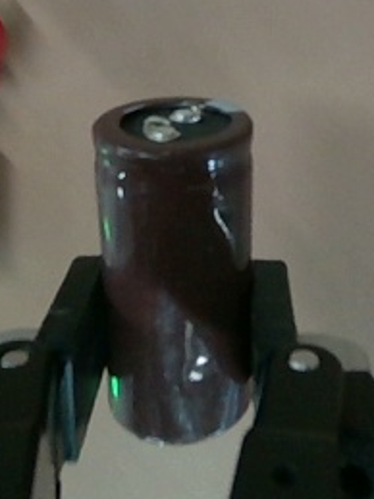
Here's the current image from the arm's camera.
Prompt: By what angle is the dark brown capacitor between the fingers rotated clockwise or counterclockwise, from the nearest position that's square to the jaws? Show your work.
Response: Ends: lower (185, 442); upper (165, 99)
Axis, upper to lower (right, down, forward): (0.05, 0.91, 0.40)
Fingers: (0.05, -0.35, 0.94)
Result: counterclockwise by 1°

